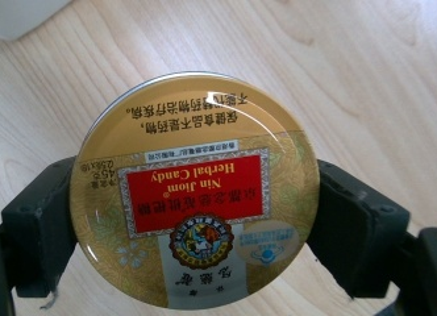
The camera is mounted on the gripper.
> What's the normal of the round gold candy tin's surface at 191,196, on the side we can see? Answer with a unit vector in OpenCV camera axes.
(0.23, 0.22, -0.95)
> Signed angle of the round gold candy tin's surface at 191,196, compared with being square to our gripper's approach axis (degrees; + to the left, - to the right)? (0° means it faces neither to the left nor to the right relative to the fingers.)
-2
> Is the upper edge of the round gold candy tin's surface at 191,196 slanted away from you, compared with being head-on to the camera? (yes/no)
No.
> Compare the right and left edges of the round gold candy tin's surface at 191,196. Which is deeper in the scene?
Right.
